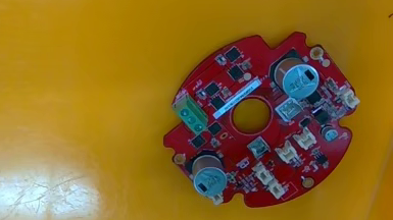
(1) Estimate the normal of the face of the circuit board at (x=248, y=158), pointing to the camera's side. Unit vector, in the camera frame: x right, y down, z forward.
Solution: (0.09, 0.33, -0.94)
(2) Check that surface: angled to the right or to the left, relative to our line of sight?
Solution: To the right
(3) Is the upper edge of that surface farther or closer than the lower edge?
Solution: Closer
